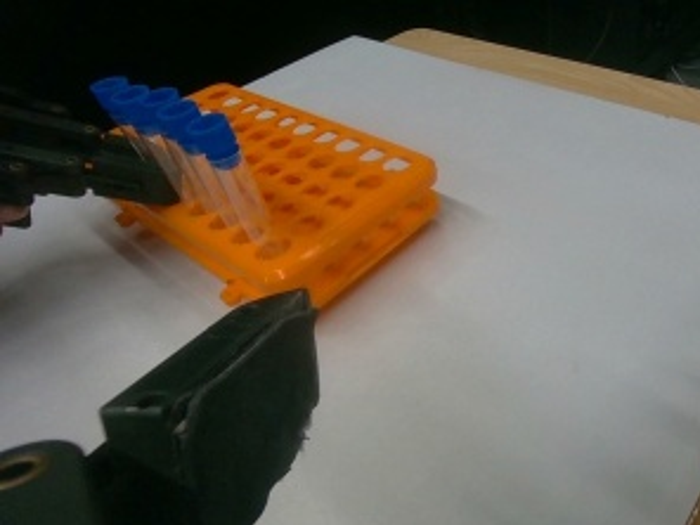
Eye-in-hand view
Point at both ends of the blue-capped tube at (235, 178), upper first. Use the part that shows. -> (204, 115) and (264, 238)
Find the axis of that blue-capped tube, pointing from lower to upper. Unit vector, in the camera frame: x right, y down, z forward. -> (-0.21, -0.68, -0.70)
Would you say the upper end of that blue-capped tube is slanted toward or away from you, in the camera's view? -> Toward
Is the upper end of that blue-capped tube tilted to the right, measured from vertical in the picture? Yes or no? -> No
